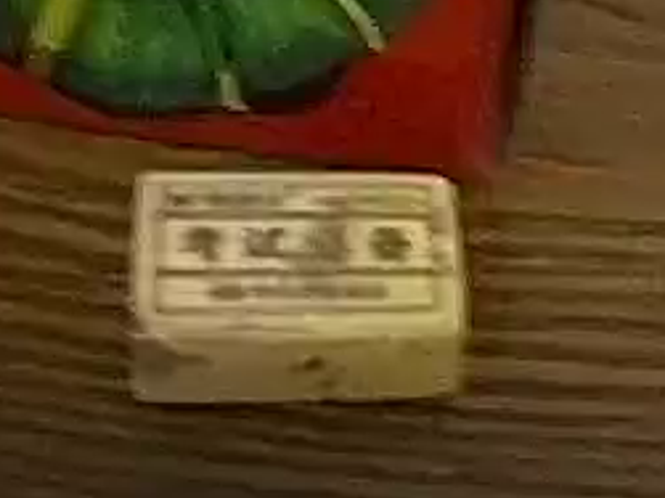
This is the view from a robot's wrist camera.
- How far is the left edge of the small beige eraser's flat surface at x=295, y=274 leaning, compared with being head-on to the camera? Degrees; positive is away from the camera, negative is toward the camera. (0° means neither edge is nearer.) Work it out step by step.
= Normal (right, down, forward): x=0.00, y=-0.63, z=-0.78
Result: 1
